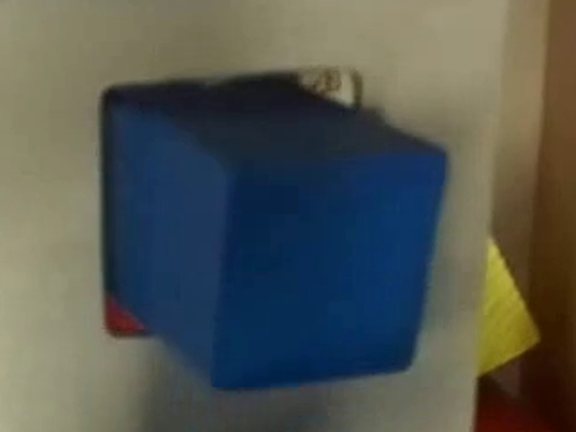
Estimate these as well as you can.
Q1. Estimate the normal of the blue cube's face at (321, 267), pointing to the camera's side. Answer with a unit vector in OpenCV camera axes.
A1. (0.32, 0.27, -0.91)

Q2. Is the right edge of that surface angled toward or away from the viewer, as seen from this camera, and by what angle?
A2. Away by 21°

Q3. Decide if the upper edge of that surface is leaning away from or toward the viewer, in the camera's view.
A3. Toward

